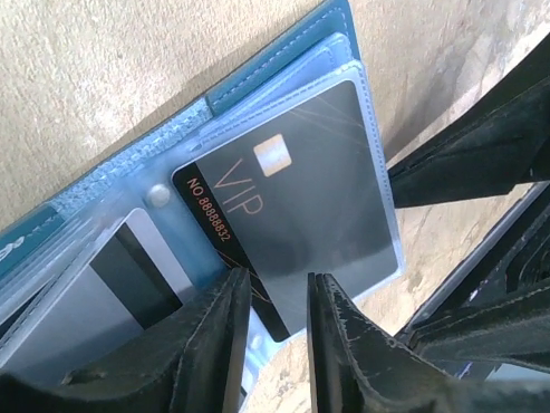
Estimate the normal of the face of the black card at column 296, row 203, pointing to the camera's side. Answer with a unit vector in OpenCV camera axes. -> (0.43, 0.50, -0.76)
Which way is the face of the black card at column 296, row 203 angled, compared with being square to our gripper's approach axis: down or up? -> Up
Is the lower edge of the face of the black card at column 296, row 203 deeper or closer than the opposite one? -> Deeper
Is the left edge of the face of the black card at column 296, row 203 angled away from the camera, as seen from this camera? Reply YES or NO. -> NO
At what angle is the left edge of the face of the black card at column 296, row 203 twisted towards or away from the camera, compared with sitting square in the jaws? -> 28 deg towards the camera
